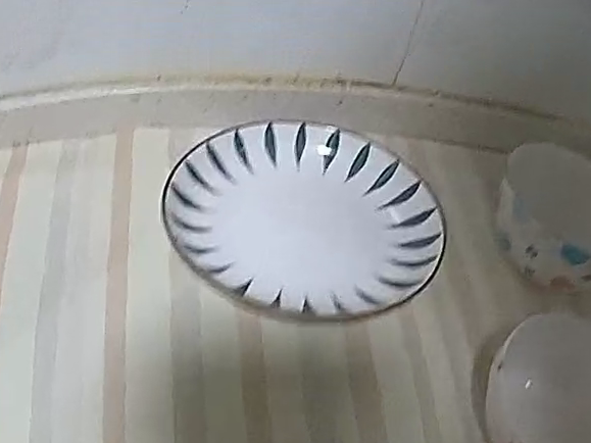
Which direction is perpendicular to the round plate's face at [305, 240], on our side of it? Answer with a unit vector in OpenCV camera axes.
(0.10, -0.69, -0.72)
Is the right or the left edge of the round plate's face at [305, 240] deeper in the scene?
The right edge
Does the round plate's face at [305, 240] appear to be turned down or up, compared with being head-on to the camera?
Up
